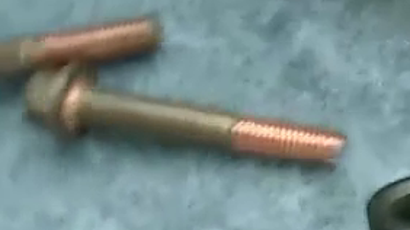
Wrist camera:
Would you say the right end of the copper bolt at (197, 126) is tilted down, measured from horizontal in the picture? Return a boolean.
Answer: True
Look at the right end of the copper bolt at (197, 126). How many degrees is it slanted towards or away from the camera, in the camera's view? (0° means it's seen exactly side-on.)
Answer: 14° towards
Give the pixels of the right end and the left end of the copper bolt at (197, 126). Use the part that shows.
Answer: (343, 153) and (25, 93)
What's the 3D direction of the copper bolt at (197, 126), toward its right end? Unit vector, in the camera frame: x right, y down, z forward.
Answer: [0.96, 0.19, -0.22]
